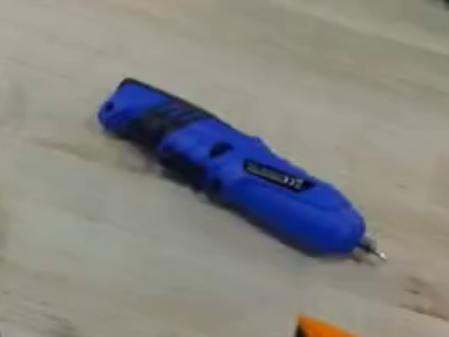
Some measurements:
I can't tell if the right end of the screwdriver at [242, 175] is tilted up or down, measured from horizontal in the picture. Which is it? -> down
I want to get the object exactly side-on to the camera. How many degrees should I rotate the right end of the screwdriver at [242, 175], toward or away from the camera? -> turn it 3 deg away from the camera
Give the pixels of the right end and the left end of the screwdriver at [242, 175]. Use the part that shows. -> [379, 261] and [108, 91]
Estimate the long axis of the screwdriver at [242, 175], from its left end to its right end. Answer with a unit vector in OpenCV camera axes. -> [0.84, 0.53, -0.08]
